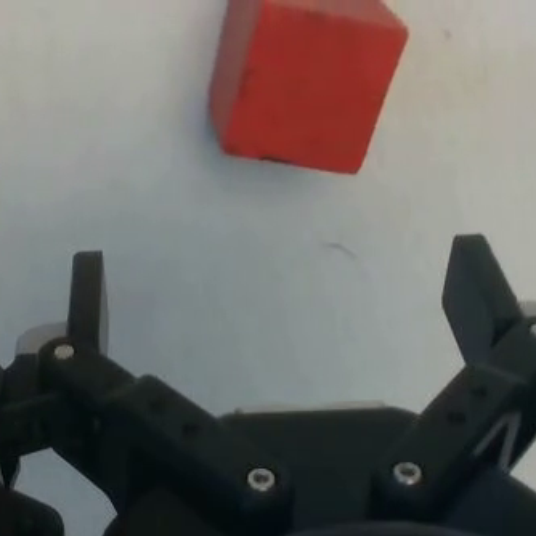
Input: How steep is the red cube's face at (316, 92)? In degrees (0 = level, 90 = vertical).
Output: 2 deg
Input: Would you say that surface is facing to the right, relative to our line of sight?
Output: yes
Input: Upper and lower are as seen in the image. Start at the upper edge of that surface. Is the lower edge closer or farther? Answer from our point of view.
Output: farther
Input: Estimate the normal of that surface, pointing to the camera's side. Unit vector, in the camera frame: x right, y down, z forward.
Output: x=0.16, y=0.51, z=-0.85
